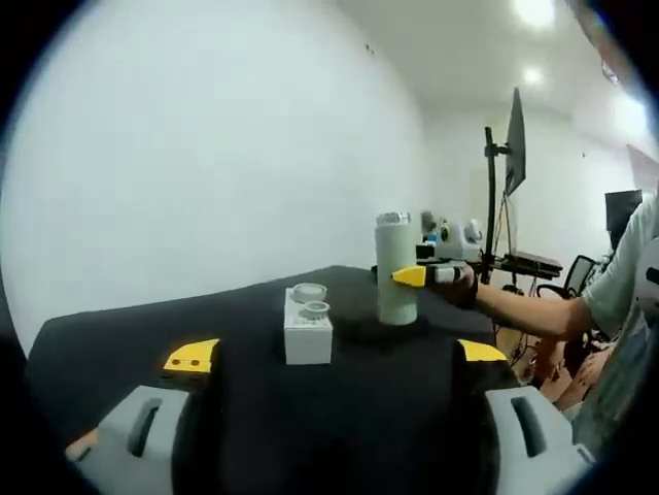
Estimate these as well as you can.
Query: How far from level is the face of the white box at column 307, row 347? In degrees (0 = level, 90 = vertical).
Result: 87 degrees
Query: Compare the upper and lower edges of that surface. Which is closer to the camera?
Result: the upper edge
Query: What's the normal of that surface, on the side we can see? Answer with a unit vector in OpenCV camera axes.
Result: [0.17, 0.17, -0.97]
